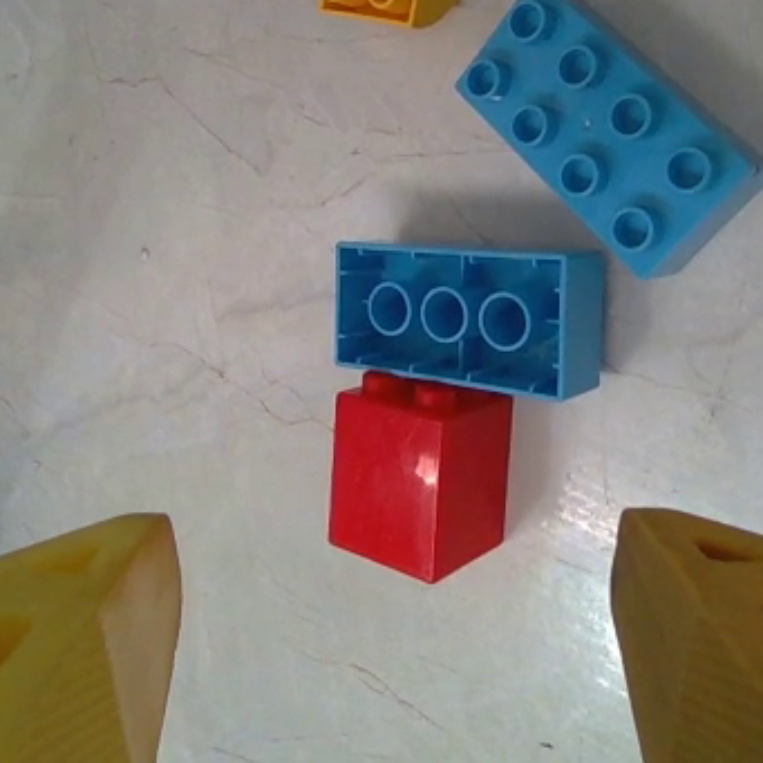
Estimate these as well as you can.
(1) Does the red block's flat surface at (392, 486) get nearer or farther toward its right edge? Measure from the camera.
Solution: nearer
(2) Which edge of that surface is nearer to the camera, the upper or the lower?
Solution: upper
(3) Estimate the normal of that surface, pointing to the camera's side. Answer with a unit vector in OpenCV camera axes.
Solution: x=-0.61, y=0.14, z=-0.78
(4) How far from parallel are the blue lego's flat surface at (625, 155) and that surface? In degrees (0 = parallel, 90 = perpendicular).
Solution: 2 degrees
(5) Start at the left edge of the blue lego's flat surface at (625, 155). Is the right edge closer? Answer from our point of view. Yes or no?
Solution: yes
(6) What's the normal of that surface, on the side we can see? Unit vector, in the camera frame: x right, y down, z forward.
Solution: x=-0.61, y=0.12, z=-0.79
